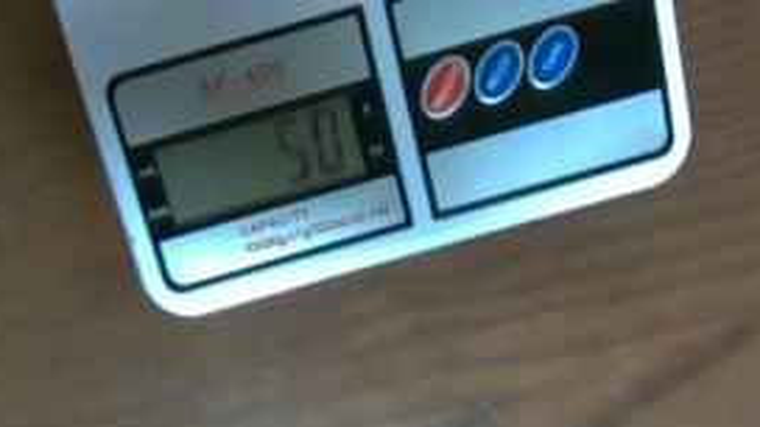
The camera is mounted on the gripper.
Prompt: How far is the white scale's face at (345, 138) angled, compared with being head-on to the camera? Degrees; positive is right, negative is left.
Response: 7

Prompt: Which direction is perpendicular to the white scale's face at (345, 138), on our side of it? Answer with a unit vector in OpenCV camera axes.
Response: x=0.15, y=-0.04, z=-0.99

